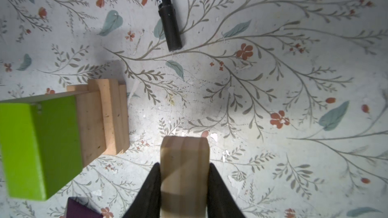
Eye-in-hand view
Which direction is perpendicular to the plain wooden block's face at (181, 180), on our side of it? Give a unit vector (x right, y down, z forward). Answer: (0.03, 0.14, -0.99)
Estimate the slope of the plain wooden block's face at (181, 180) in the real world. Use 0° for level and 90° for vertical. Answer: 8°.
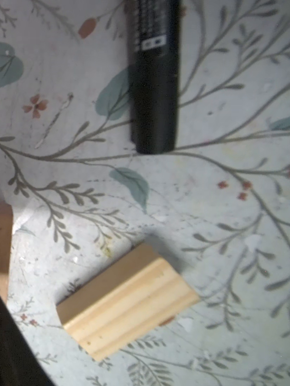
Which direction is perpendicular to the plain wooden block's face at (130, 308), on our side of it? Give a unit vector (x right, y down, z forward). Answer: (0.49, 0.31, -0.81)
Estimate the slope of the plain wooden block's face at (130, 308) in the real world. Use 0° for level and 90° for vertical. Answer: 0°.
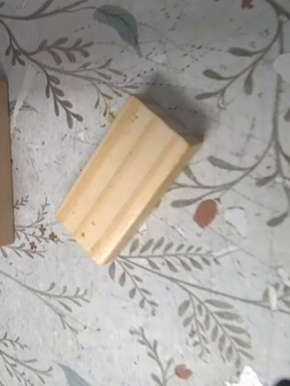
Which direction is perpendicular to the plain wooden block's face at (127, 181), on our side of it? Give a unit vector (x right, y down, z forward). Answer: (-0.40, 0.15, -0.90)
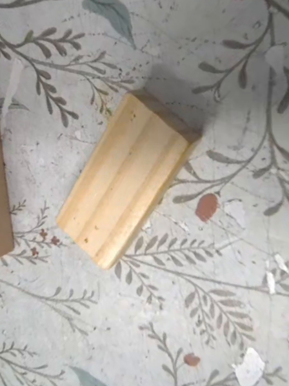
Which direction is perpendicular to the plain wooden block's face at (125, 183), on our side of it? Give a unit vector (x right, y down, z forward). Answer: (-0.40, 0.24, -0.89)
